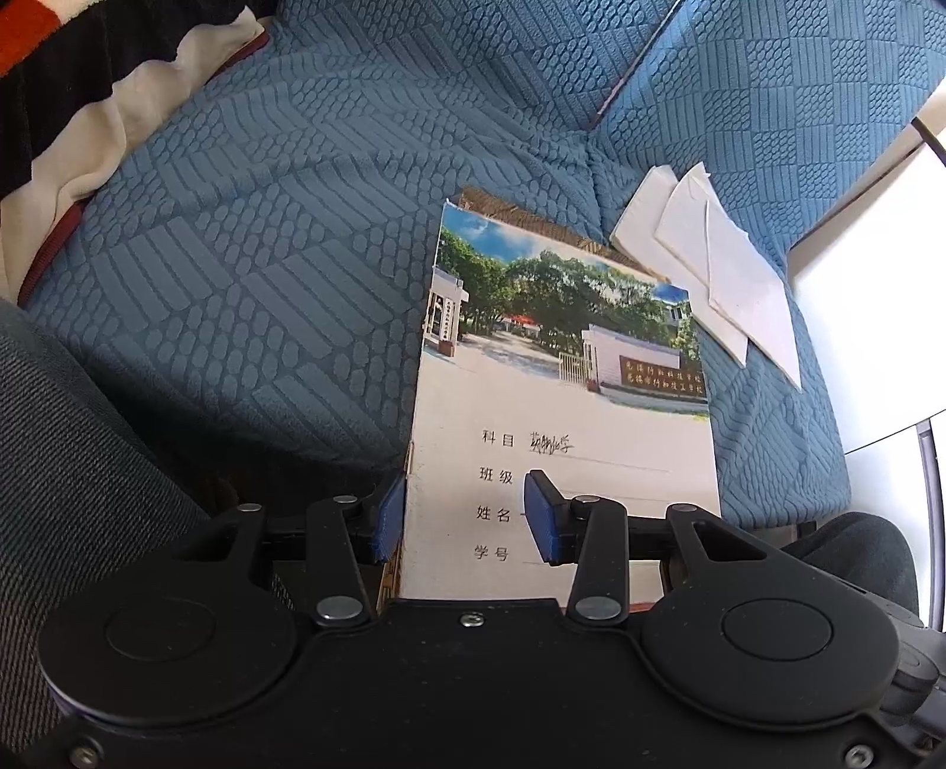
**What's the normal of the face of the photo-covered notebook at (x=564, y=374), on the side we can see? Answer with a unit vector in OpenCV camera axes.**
(0.39, -0.38, -0.84)

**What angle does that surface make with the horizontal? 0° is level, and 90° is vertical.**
1°

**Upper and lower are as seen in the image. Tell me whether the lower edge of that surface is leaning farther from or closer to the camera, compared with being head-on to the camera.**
closer to the camera

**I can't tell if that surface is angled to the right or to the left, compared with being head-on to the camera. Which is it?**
to the right

